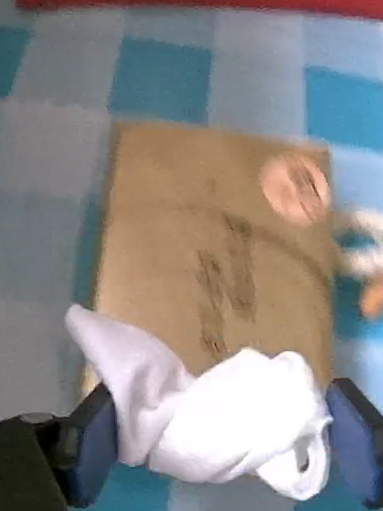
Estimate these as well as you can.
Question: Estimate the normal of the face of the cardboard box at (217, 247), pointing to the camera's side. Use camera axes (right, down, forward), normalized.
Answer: [0.10, -0.38, -0.92]

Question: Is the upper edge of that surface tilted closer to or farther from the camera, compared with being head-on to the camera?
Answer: farther from the camera

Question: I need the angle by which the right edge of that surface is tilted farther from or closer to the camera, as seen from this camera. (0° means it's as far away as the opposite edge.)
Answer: farther from the camera by 9 degrees

